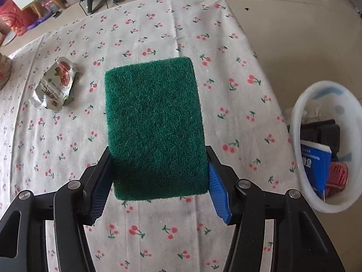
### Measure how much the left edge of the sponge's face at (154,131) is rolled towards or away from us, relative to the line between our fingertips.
Away from us by 6 degrees.

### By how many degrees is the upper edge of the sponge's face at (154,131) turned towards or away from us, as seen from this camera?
Away from us by 4 degrees.

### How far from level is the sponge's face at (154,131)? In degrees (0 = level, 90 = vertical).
13 degrees.

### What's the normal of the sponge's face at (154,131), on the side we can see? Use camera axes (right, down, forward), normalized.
[0.02, -0.05, -1.00]

